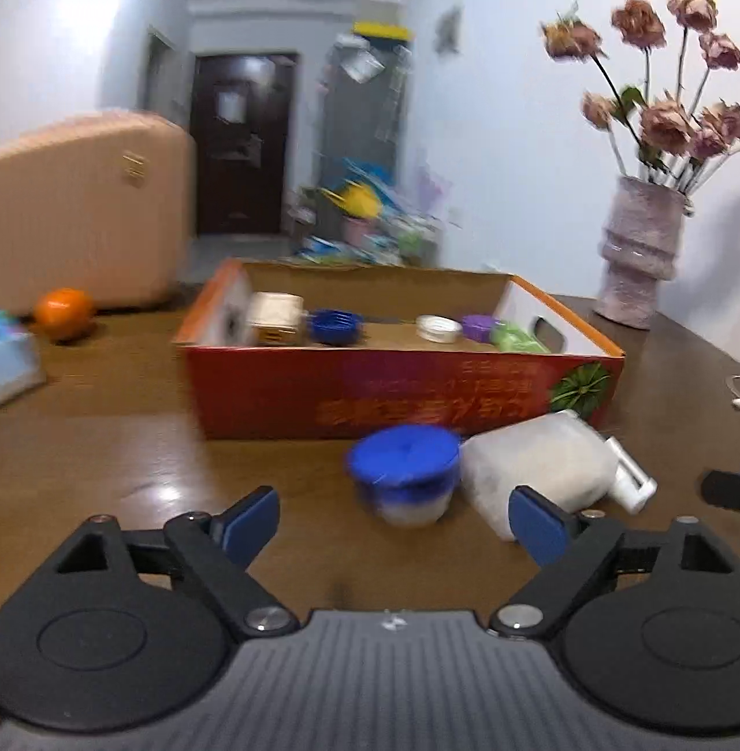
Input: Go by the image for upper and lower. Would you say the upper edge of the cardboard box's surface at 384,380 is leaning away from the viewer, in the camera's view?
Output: nope
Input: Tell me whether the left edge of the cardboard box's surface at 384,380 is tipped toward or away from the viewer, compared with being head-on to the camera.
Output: toward the viewer
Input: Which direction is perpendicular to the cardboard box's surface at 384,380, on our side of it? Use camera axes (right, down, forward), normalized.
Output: (0.13, 0.51, -0.85)
